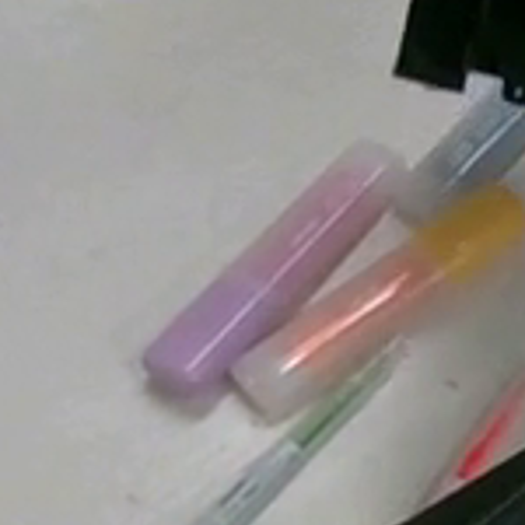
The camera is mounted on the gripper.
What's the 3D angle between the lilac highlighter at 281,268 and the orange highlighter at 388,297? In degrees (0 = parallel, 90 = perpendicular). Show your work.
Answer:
Ends: right 395,154; left 160,389
Axis, left to right (right, down, forward): x=0.62, y=-0.67, z=0.41
Other ends: right 520,200; left 248,400
Other axis, left to right: x=0.79, y=-0.60, z=0.14
Result: 19°
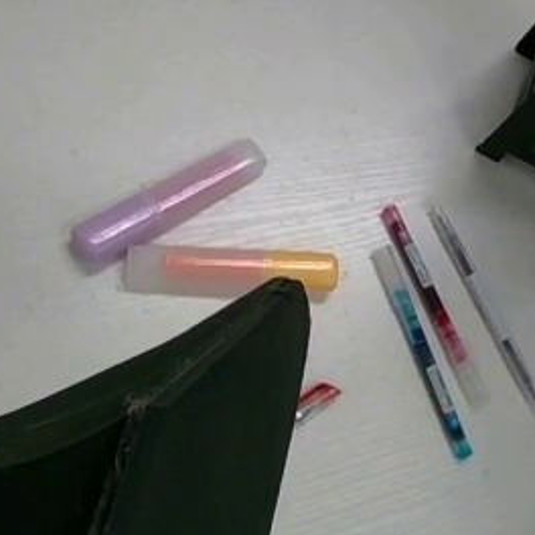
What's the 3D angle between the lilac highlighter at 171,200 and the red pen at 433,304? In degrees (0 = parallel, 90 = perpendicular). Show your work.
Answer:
Ends: right 262,152; left 74,253
Axis, left to right (right, down, forward): x=0.78, y=-0.52, z=0.34
Other ends: upper 387,205; lower 480,405
Other axis, lower to upper: x=-0.40, y=-0.91, z=0.14
Result: 78°
